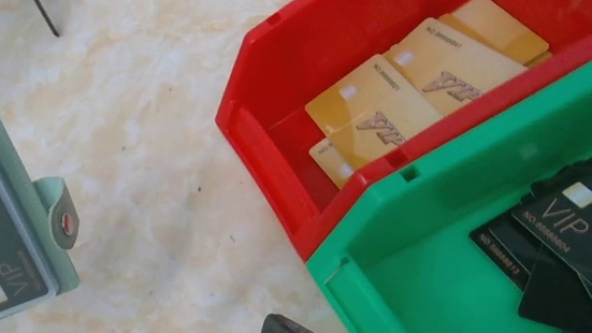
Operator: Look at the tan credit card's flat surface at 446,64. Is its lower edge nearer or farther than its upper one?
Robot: nearer
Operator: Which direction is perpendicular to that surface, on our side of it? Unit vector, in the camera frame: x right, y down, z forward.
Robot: [-0.25, -0.45, -0.86]
